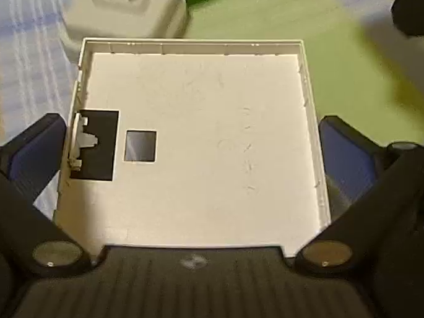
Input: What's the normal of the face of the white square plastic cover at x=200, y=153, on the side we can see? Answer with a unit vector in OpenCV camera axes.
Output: [0.00, -0.38, -0.93]
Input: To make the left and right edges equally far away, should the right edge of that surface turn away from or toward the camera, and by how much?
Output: Turn it away from the camera by 1°.
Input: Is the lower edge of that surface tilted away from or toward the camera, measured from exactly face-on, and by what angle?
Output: Toward by 23°.
